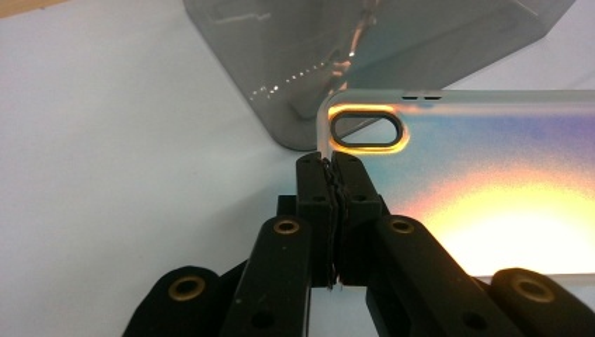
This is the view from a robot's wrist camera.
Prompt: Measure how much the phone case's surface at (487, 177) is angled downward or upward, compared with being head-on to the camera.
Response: Up by 13 degrees

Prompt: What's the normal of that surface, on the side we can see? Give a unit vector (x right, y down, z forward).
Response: (-0.02, -0.22, -0.98)

